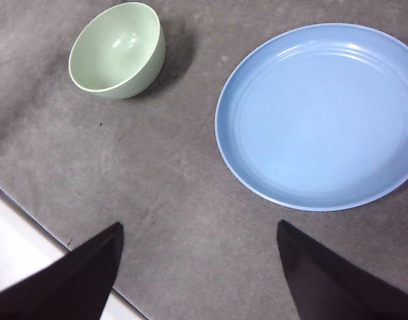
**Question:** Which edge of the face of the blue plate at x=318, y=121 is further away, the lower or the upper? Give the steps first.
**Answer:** Normal (right, down, forward): x=-0.33, y=-0.34, z=-0.88
Result: The upper edge

